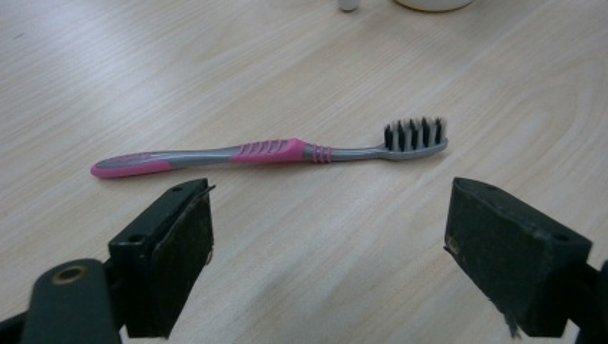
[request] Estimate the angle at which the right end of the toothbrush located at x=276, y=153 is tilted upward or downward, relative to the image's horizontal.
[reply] up by 3°
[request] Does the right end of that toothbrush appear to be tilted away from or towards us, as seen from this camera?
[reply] towards
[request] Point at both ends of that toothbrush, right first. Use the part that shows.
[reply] x=446, y=143 and x=90, y=165
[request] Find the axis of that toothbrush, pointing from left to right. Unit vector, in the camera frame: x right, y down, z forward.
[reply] x=1.00, y=-0.05, z=-0.07
